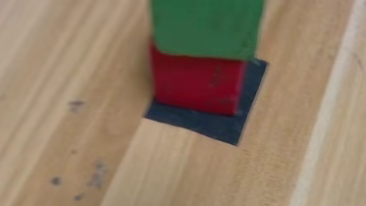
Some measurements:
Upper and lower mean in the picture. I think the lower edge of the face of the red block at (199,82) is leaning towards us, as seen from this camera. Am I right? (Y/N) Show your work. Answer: Normal (right, down, forward): [-0.22, 0.77, -0.60]
Result: N
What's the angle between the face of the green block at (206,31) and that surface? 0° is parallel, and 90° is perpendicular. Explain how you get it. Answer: Normal (right, down, forward): [-0.15, 0.75, -0.65]
Other normal: [-0.22, 0.77, -0.60]
Result: 5 deg.
